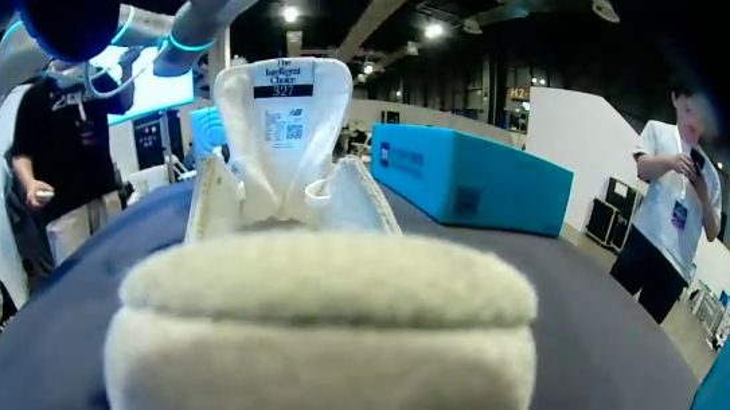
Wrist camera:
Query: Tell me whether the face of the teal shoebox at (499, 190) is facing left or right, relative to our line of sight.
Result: Right
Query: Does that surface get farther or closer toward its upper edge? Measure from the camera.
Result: Closer
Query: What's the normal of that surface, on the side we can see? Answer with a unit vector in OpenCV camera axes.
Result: x=0.27, y=0.28, z=-0.92
